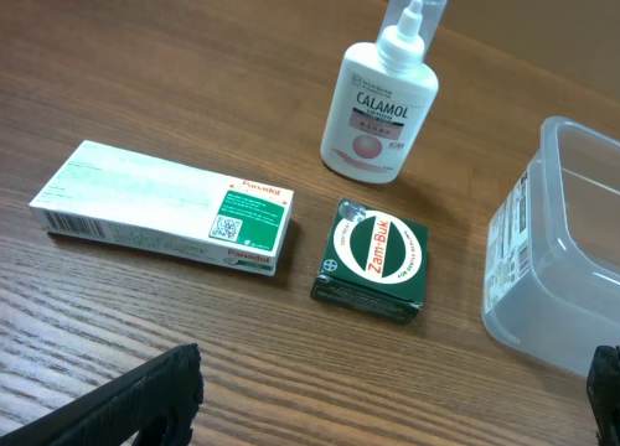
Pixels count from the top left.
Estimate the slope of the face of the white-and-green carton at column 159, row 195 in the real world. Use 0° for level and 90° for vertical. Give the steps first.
Normal (right, down, forward): (0.11, -0.59, -0.80)
Up: (0.16, -0.61, -0.77)
Result: 3 degrees
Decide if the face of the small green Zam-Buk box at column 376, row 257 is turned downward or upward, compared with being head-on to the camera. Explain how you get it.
Normal (right, down, forward): (0.18, -0.63, -0.76)
Result: up
